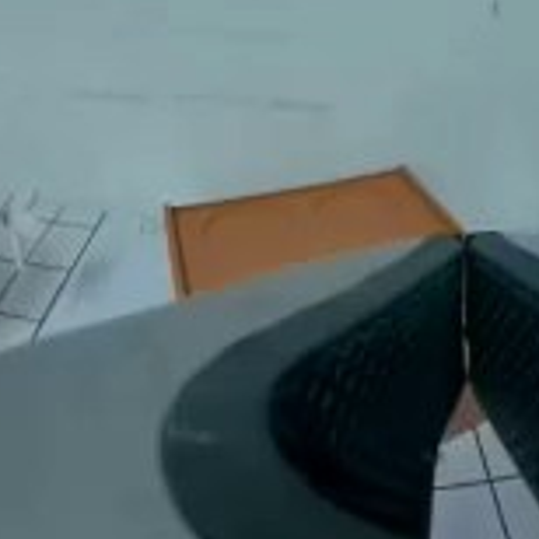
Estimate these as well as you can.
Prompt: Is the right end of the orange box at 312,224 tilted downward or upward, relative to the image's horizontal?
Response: Up.

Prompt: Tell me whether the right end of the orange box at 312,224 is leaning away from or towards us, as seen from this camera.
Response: Away.

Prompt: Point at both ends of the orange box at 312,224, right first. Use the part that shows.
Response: 451,191 and 165,251

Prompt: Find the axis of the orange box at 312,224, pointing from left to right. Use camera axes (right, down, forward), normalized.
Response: (0.96, -0.21, 0.18)

